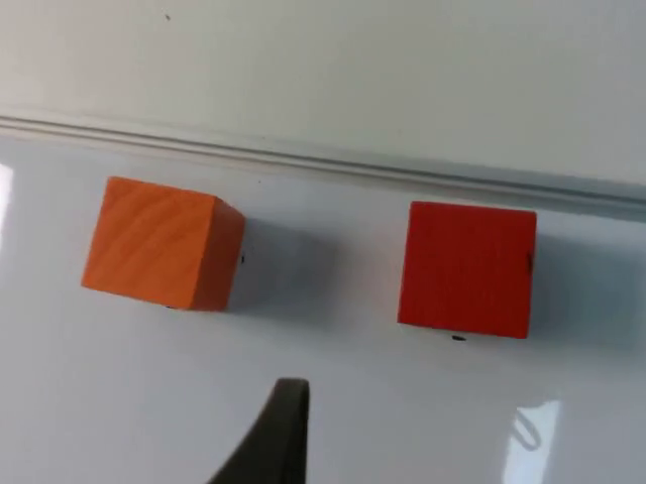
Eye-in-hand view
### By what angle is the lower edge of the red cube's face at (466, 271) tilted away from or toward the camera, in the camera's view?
toward by 7°

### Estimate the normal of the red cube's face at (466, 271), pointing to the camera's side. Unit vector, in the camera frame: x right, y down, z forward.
(-0.18, -0.17, -0.97)

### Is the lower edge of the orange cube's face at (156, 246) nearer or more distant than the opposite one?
nearer

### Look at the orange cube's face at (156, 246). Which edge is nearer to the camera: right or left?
right

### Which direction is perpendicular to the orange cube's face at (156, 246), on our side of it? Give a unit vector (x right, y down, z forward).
(-0.13, -0.16, -0.98)

